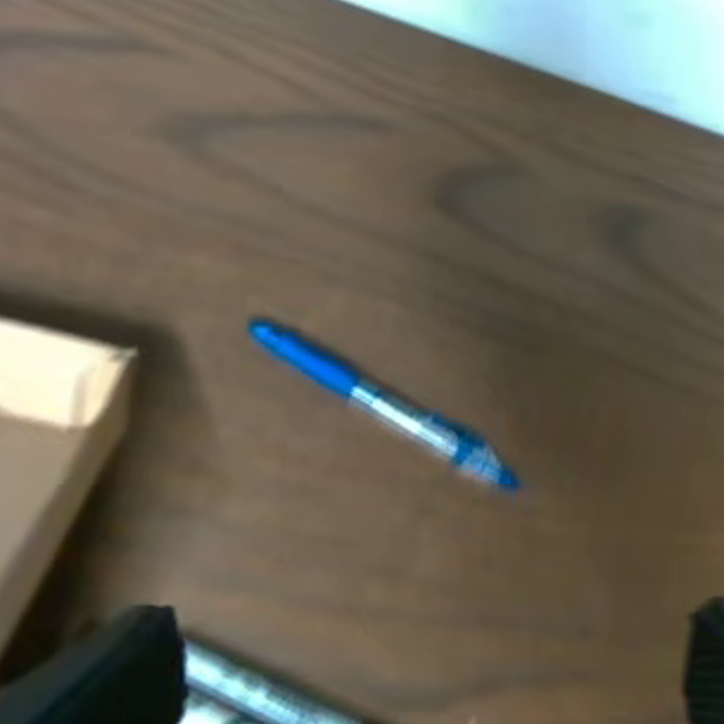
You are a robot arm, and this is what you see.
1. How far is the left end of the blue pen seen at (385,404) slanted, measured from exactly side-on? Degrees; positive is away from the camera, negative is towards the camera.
-6
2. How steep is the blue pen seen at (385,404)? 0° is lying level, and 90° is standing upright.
4 deg
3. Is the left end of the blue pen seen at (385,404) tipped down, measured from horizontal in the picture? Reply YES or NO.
NO
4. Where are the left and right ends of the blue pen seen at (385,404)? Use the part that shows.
(249,325) and (520,482)
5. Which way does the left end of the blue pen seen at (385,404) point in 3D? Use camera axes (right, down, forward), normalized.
x=-0.86, y=-0.50, z=-0.04
